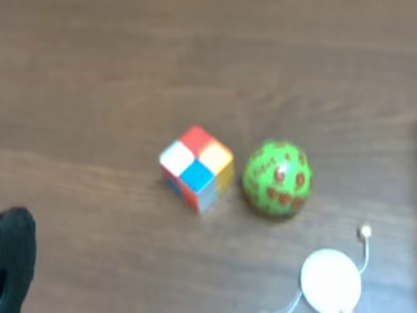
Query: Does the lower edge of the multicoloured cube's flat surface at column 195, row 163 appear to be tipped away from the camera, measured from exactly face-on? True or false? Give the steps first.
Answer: Normal (right, down, forward): x=-0.09, y=-0.48, z=-0.87
Result: false
